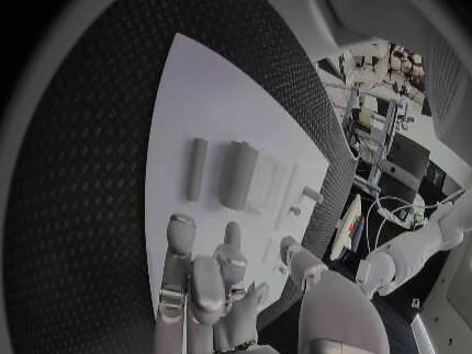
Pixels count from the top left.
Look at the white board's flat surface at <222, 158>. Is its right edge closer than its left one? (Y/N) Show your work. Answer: Normal (right, down, forward): x=0.56, y=0.23, z=-0.80
Result: N
